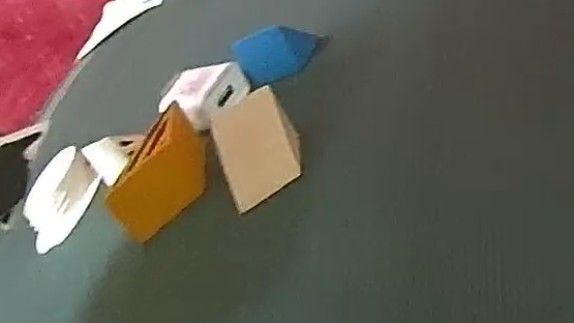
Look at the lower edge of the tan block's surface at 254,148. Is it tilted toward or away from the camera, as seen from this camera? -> Toward
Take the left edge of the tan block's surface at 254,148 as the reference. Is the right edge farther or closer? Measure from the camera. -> Closer
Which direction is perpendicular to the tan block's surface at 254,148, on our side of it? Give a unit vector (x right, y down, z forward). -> [-0.38, -0.13, -0.91]
